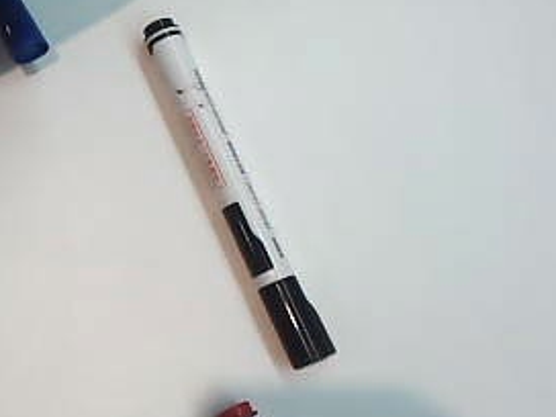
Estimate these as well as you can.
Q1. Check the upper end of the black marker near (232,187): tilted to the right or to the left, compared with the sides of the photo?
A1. Left

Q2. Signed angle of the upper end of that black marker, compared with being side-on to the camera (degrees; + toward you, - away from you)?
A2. -16

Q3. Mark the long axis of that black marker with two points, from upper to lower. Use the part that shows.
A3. (156,20) and (312,362)

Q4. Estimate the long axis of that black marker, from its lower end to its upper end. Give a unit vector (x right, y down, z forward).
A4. [-0.41, -0.89, 0.23]

